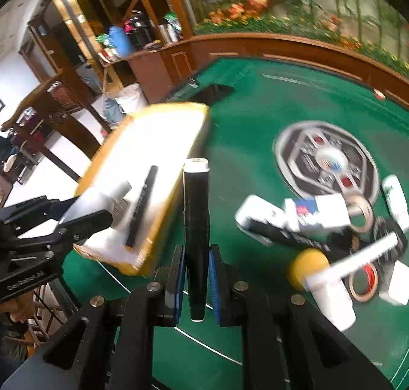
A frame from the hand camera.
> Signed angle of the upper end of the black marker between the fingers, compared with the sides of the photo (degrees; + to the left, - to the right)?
0
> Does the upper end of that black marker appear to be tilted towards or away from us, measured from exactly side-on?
Towards.
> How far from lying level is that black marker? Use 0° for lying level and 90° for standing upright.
48 degrees.
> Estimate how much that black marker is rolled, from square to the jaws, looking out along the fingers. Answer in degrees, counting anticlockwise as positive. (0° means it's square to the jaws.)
0
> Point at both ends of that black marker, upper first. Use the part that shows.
(196, 158) and (197, 322)
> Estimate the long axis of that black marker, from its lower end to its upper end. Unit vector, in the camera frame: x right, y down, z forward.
x=0.01, y=-0.95, z=-0.32
